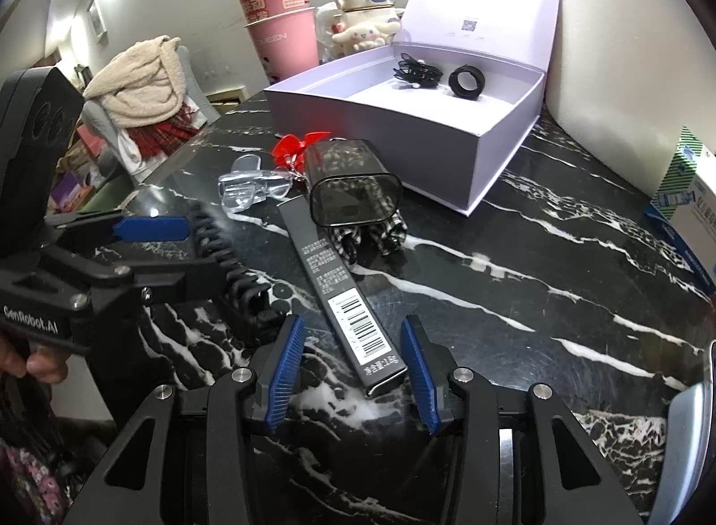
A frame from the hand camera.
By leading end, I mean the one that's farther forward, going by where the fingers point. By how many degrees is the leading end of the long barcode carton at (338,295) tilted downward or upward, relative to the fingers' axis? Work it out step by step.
Ends: upper (288,199); lower (391,389)
Axis, lower to upper (right, down, forward): x=-0.45, y=-0.69, z=0.56
Fingers: x=-0.02, y=-0.30, z=0.95
Result: 33 deg upward
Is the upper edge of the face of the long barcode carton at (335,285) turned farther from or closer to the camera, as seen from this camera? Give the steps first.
Normal (right, down, forward): x=-0.10, y=-0.59, z=-0.80
Result: farther from the camera
